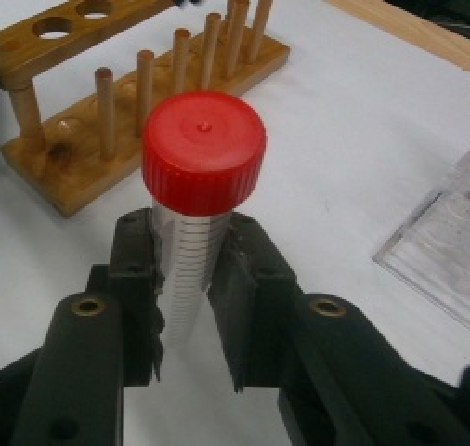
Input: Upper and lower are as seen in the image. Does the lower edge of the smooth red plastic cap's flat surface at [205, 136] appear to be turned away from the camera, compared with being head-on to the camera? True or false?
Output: false
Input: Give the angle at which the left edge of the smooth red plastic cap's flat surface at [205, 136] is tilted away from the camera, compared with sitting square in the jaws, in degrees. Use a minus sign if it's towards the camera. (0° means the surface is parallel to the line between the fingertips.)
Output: 2
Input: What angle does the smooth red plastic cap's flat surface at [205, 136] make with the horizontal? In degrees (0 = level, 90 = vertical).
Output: 8°
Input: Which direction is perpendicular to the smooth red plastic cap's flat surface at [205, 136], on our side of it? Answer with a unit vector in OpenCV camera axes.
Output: x=0.16, y=-0.49, z=-0.86
